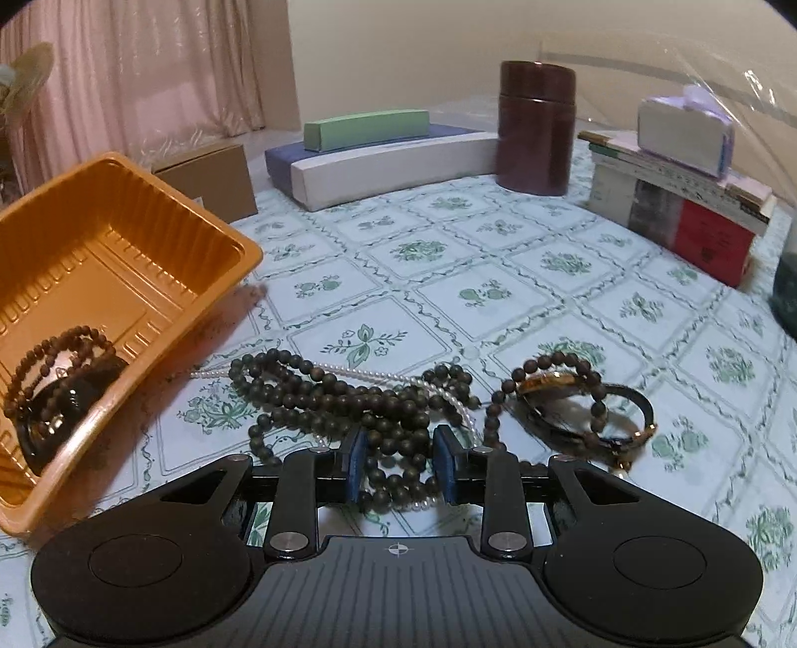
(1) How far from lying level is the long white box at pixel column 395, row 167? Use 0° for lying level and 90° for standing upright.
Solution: 1 deg
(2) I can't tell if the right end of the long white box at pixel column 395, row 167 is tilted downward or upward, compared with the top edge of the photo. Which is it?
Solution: up
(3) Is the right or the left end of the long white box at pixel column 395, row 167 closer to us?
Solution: left
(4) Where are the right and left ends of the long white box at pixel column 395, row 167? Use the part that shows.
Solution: column 499, row 151 and column 292, row 192
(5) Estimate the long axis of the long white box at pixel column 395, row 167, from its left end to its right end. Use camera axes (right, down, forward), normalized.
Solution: x=0.87, y=-0.35, z=0.35
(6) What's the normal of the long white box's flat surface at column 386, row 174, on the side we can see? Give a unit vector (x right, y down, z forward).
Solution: x=0.47, y=0.40, z=-0.79
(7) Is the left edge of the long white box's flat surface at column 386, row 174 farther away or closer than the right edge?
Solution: closer
